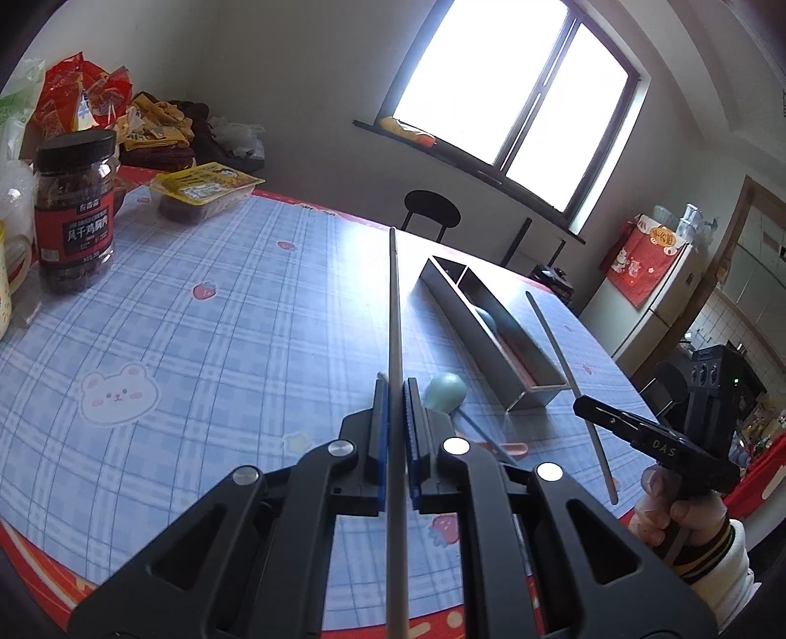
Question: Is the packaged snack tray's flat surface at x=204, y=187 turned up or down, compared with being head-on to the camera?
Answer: up

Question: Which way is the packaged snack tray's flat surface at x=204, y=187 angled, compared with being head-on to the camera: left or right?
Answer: right

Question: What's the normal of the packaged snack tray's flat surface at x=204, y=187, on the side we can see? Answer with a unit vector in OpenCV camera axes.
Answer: [0.43, -0.75, -0.50]

